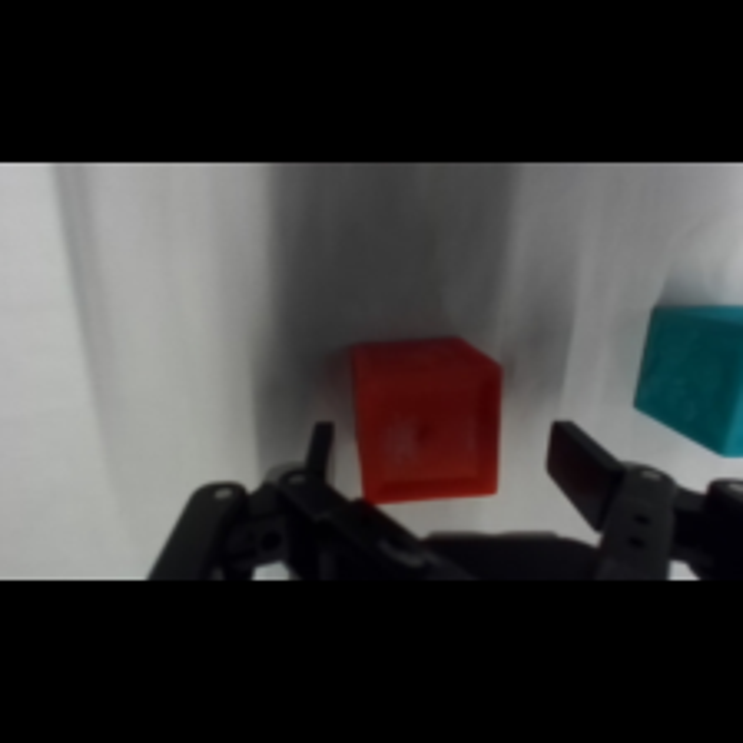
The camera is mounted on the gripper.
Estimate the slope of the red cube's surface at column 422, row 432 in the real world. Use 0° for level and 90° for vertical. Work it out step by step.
Normal (right, down, forward): x=0.04, y=0.30, z=-0.95
Up: x=0.08, y=0.27, z=-0.96
Result: 3 degrees.
